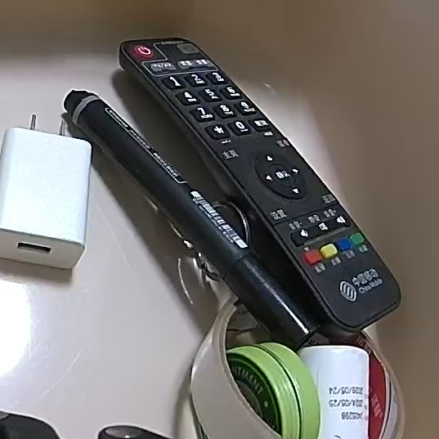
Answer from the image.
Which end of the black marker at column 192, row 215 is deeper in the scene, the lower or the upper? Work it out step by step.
Ends: upper column 69, row 93; lower column 305, row 344
Axis, lower to upper (right, down, forward): (-0.68, -0.69, 0.26)
Result: the upper end
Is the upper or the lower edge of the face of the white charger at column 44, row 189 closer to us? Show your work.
Normal (right, down, forward): (0.41, -0.46, -0.79)
Result: the lower edge
